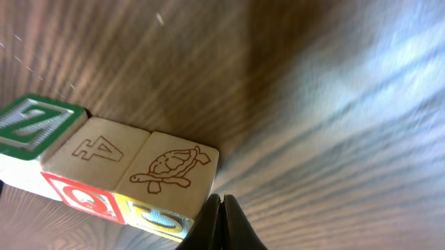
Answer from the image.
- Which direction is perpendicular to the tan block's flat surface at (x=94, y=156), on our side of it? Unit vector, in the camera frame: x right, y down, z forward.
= [0.11, -0.65, -0.75]
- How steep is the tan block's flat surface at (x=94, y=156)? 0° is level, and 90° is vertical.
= 85°.
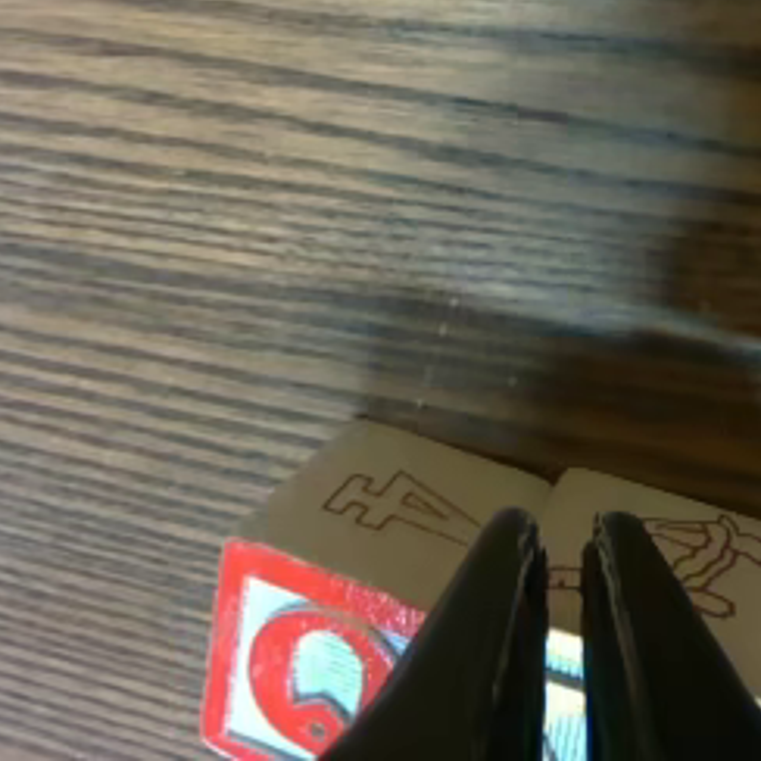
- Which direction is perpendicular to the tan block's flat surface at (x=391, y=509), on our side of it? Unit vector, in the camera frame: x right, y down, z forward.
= [0.08, -0.85, -0.52]
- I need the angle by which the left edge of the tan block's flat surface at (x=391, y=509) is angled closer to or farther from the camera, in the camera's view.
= Closer by 7°.
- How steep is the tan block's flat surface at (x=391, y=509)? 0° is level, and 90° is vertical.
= 86°.
